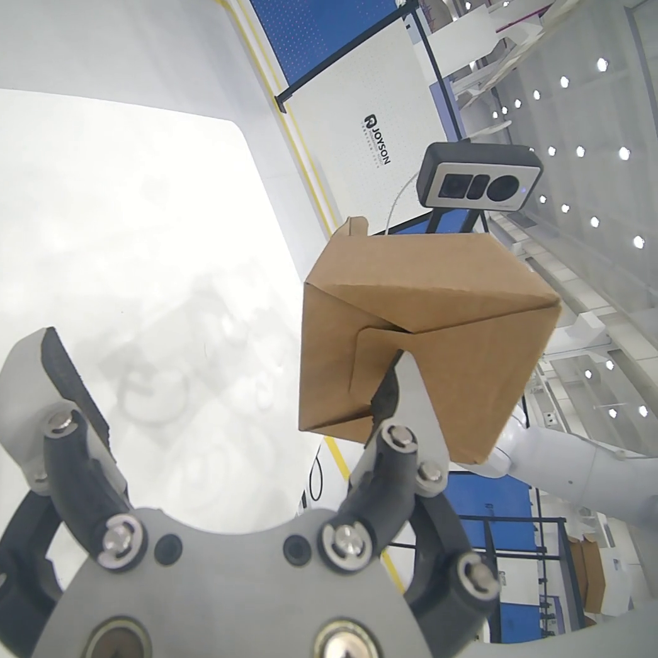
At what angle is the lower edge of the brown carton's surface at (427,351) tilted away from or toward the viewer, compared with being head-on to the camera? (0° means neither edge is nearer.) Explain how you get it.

Normal (right, down, forward): x=-0.15, y=0.47, z=-0.87
Result: Away by 32 degrees

